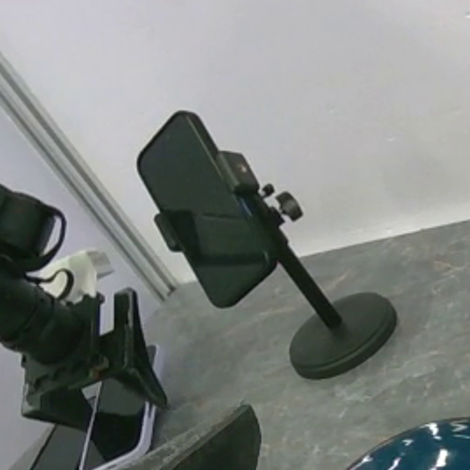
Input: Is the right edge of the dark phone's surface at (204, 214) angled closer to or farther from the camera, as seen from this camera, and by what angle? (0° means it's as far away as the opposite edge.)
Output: Closer to the camera by 45°
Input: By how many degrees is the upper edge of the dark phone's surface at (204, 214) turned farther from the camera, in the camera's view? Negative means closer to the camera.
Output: -4
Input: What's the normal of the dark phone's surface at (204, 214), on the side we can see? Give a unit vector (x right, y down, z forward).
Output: [-0.68, 0.07, -0.73]
